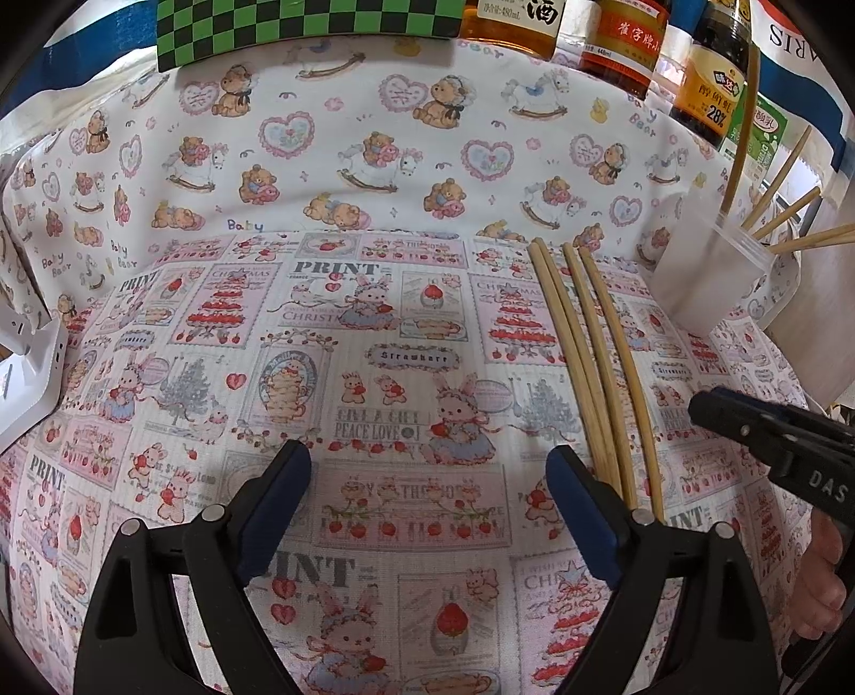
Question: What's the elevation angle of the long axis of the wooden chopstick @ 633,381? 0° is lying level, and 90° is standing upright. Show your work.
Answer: Ends: upper 581,246; lower 659,523
Axis, lower to upper (right, down, forward): x=0.10, y=-0.76, z=0.64
Up: x=0.12, y=-0.64, z=-0.76
Result: 1°

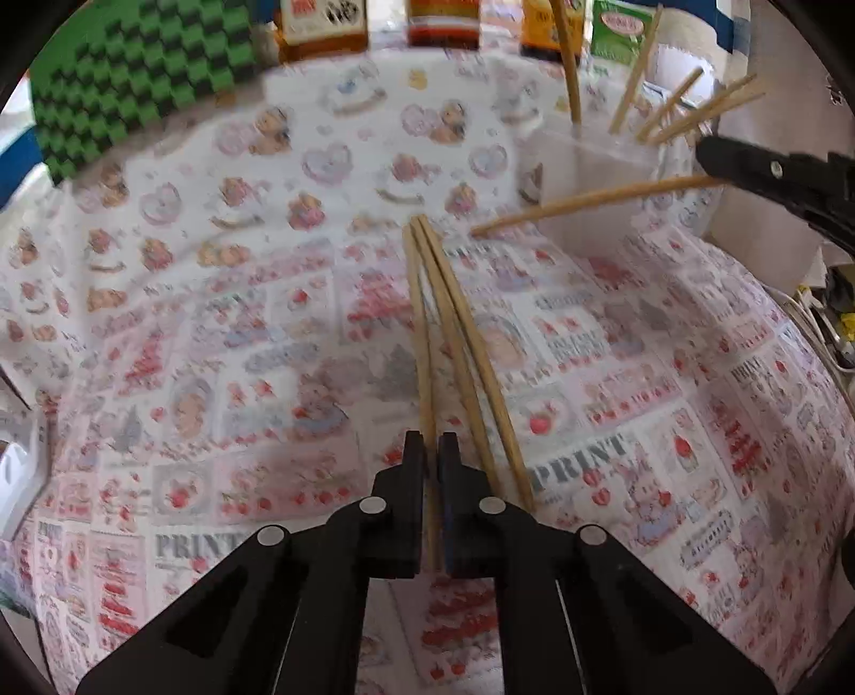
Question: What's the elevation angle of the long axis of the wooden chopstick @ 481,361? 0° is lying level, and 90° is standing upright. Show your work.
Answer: Ends: lower 532,511; upper 422,214
Axis, upper to lower (right, down, forward): x=0.19, y=0.75, z=-0.64
Up: x=-0.01, y=-0.66, z=-0.75
Result: 1°

